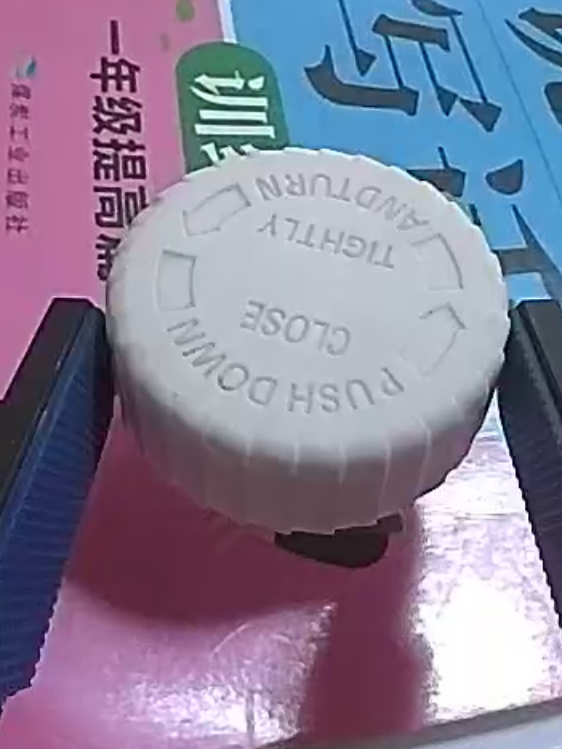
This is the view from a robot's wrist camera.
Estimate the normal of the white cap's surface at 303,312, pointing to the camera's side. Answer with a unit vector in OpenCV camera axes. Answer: (0.04, -0.46, -0.89)
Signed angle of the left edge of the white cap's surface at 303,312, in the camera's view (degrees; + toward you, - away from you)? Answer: 4
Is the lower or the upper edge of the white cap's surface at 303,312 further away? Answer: The upper edge
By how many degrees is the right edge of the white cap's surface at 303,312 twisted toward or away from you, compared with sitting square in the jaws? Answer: 3° away from me
